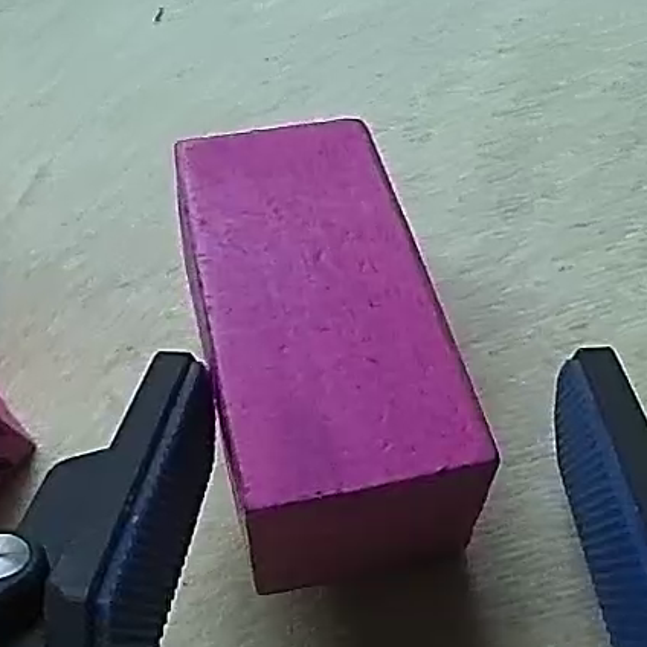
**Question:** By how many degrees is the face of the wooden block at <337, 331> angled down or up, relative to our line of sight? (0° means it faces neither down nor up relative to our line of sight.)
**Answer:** Up by 38°

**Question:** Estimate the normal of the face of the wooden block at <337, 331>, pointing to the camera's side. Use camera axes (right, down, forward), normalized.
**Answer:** x=-0.12, y=-0.61, z=-0.78

